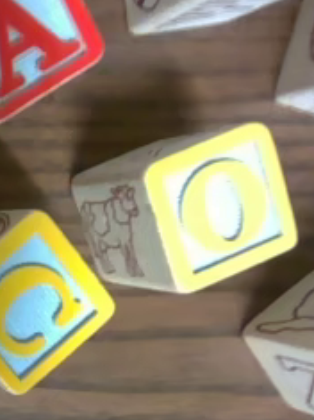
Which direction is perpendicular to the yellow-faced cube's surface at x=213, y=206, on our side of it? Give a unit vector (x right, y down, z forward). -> x=0.58, y=0.01, z=-0.81
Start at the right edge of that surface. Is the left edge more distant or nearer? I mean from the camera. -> nearer
